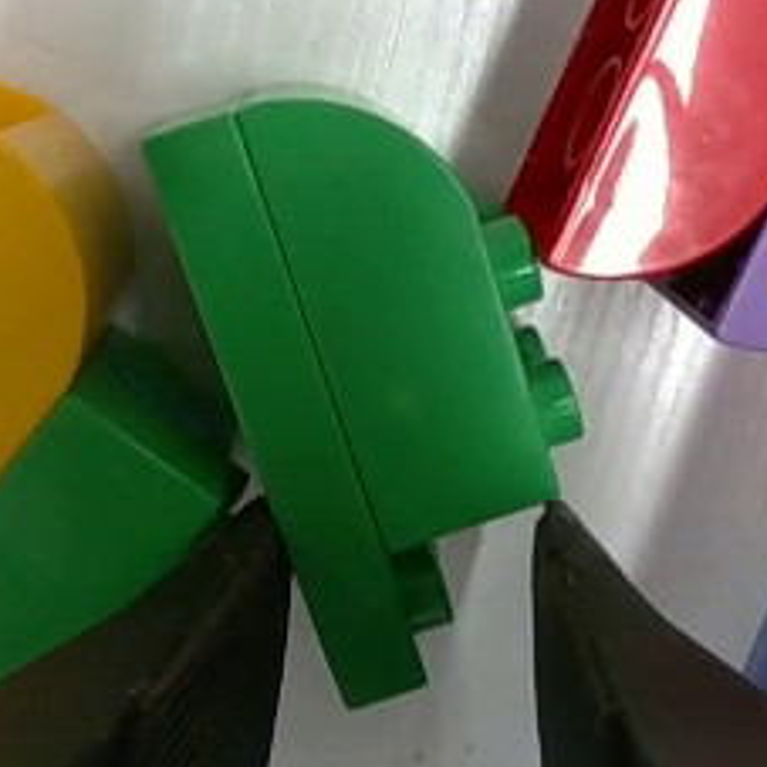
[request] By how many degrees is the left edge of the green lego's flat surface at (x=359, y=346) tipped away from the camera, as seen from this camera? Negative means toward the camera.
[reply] -3
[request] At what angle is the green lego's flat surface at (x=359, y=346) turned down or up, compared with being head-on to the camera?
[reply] 13 degrees down.
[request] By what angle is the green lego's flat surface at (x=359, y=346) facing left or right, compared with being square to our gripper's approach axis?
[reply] 9 degrees right.
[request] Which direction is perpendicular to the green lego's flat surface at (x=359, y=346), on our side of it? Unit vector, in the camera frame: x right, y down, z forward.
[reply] (0.07, 0.25, -0.96)
